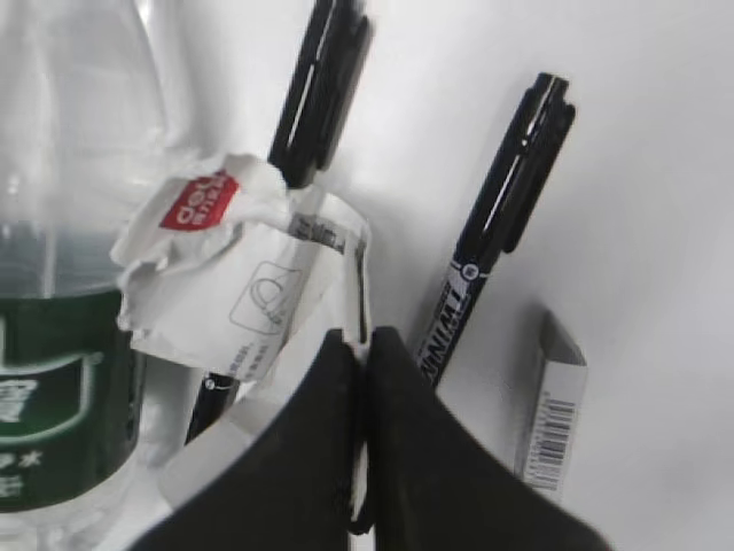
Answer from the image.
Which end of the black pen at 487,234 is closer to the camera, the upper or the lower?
The upper end.
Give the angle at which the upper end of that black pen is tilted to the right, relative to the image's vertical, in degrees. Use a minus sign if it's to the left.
26
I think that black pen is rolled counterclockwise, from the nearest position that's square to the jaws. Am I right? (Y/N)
N
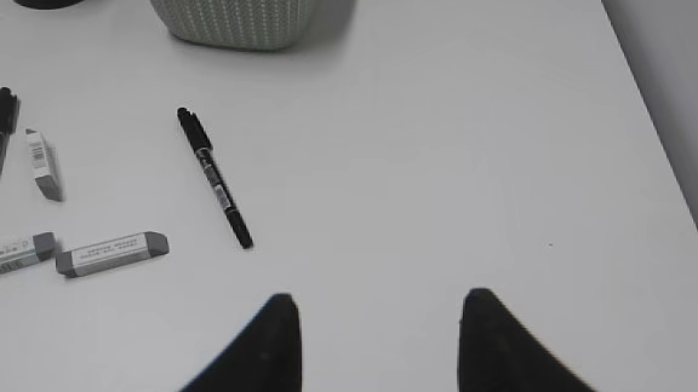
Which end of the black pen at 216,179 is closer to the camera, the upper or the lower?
The lower end.
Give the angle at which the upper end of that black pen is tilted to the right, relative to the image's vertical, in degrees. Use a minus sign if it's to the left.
-24
